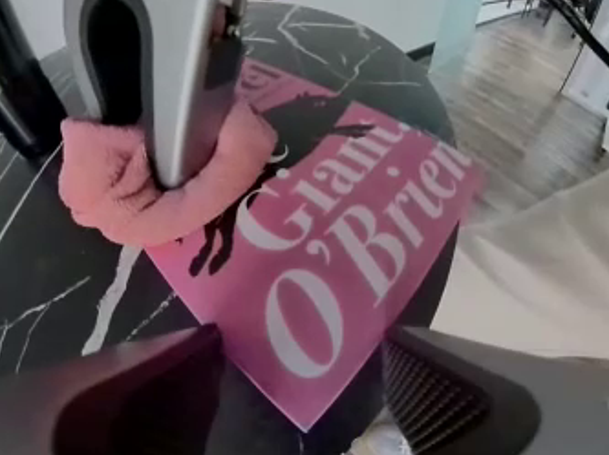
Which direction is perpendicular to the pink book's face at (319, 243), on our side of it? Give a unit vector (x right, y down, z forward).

(-0.03, -0.52, -0.85)

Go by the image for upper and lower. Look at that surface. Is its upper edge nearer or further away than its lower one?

Further away.

